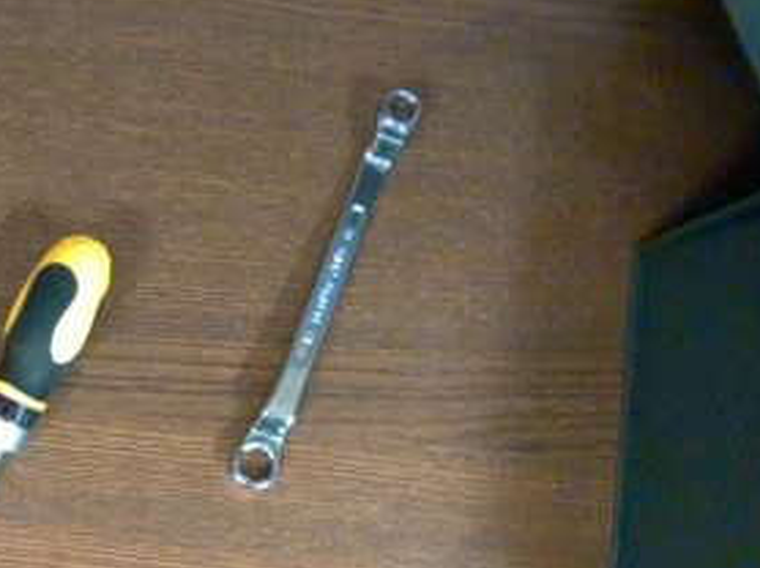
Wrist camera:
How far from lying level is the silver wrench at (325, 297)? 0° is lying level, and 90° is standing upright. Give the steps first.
Ends: lower (249, 487); upper (406, 90)
Axis, upper to lower (right, down, forward): (-0.32, 0.89, -0.31)
Up: (0.30, -0.19, -0.93)
Result: 2 degrees.
